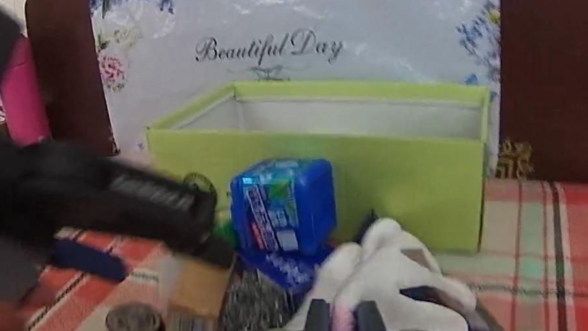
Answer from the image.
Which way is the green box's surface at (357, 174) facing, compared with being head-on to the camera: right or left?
Left.
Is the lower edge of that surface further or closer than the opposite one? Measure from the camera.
Further.
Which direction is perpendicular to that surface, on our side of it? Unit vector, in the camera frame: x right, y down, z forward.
[-0.37, 0.40, -0.84]
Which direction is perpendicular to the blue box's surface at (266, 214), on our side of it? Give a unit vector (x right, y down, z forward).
[-0.38, 0.24, -0.89]
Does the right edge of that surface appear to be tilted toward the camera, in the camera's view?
Yes.
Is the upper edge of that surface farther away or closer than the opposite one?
Closer.
